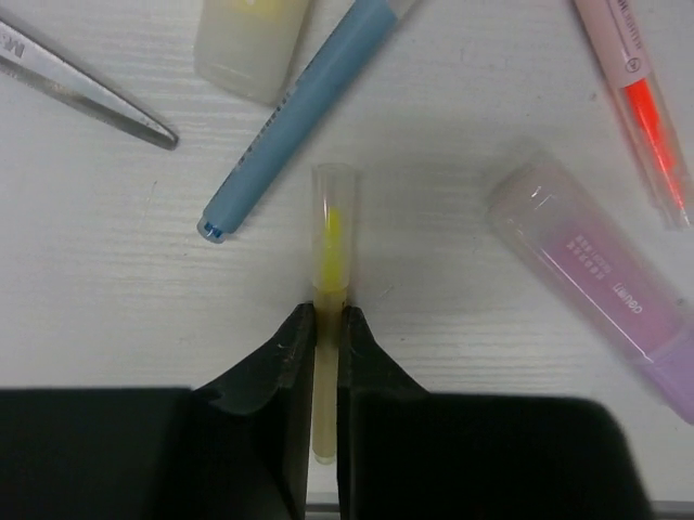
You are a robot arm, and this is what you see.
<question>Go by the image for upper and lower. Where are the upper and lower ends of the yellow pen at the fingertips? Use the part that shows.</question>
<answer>(336, 164) and (321, 463)</answer>
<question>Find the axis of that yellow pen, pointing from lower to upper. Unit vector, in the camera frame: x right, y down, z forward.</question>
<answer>[0.06, -0.93, -0.35]</answer>
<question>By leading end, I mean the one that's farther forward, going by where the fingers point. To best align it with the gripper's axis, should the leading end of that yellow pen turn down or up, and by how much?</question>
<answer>turn it 61 degrees down</answer>
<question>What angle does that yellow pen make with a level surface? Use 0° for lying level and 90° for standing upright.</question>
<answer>4 degrees</answer>
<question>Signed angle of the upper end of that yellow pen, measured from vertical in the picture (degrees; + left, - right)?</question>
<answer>-3</answer>
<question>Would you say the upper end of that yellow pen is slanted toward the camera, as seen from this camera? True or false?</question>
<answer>true</answer>
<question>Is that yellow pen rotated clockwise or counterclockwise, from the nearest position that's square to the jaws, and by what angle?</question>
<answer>4 degrees clockwise</answer>
